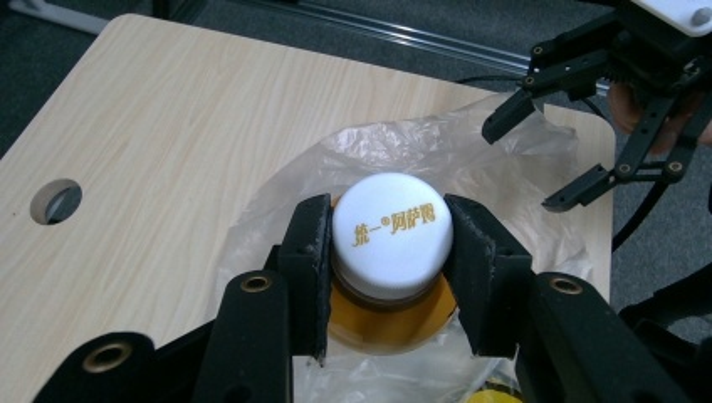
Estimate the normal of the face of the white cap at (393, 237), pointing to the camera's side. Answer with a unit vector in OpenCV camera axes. [0.02, -0.38, -0.93]
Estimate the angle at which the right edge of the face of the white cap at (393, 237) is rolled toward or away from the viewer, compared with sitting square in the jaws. 1 degree away
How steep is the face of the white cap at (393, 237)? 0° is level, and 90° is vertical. 2 degrees
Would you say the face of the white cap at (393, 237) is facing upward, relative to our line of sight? Yep
